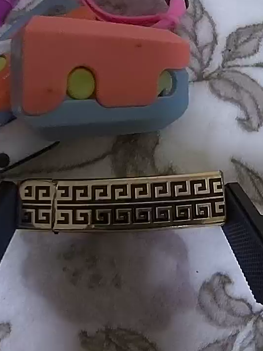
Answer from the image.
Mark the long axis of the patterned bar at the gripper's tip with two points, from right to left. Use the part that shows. <225, 197> and <17, 206>
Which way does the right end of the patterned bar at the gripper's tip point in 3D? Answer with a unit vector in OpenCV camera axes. (1.00, -0.05, -0.01)
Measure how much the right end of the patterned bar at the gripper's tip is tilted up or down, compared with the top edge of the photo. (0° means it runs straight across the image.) 3 deg up
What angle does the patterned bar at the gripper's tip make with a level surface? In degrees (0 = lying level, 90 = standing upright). 3 deg
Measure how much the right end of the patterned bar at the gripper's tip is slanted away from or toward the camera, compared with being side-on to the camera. 3 deg toward
